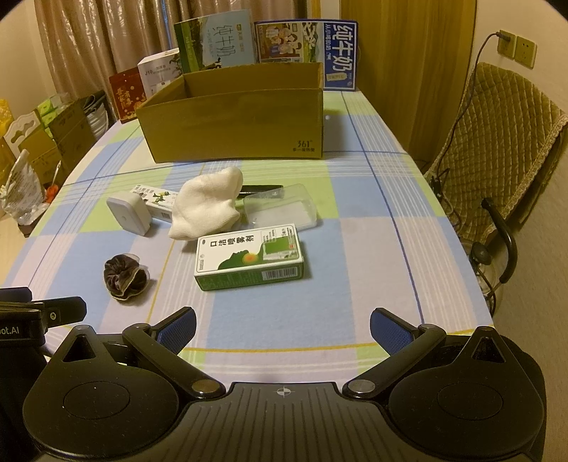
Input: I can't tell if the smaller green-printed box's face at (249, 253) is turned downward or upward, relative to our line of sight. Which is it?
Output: Up
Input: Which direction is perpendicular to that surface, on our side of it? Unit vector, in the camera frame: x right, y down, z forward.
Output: [-0.06, -0.68, -0.73]
